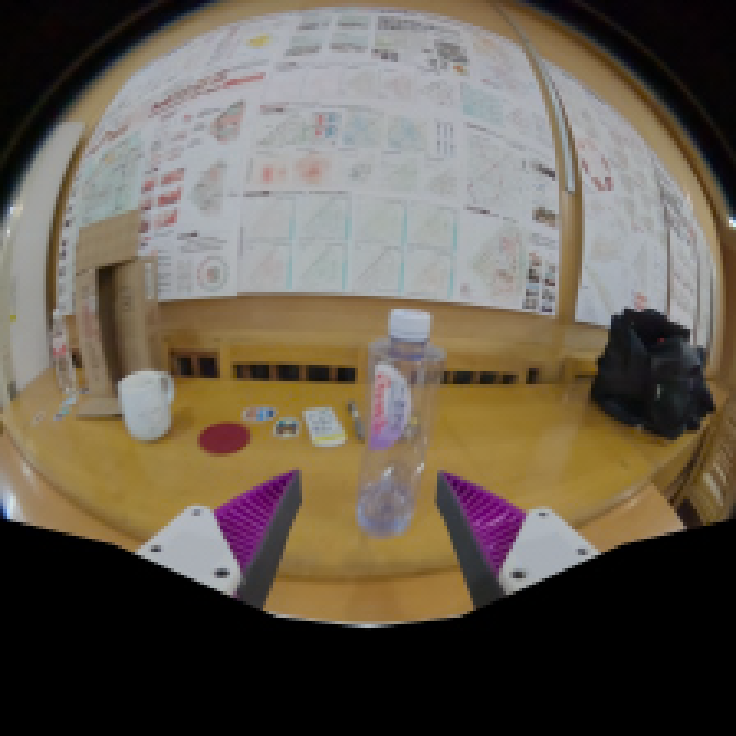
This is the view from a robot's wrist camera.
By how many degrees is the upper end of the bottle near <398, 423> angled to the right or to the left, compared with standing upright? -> 0°.
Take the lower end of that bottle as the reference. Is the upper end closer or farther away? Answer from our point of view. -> Closer.
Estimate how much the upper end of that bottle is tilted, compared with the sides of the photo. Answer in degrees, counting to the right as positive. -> 7
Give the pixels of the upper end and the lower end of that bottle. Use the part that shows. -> <411, 310> and <381, 535>
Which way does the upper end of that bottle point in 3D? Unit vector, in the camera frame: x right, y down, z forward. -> [0.06, -0.94, -0.33]
